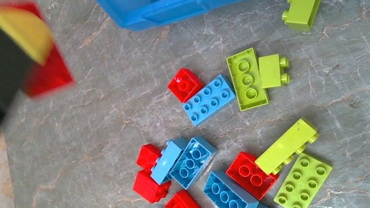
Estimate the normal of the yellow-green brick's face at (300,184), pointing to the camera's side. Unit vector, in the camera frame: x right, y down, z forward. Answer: [-0.49, 0.01, -0.87]
